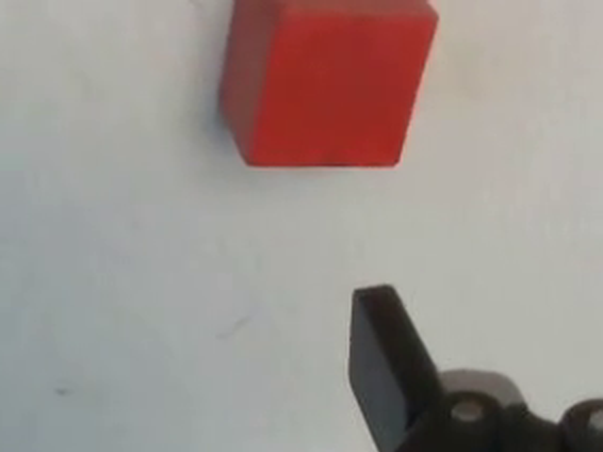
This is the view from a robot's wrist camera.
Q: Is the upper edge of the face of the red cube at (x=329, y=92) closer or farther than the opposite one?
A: closer
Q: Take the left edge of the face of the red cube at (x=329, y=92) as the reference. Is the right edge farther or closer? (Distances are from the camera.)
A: farther
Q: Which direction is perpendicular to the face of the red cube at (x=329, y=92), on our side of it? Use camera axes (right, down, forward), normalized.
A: x=0.23, y=0.50, z=-0.83
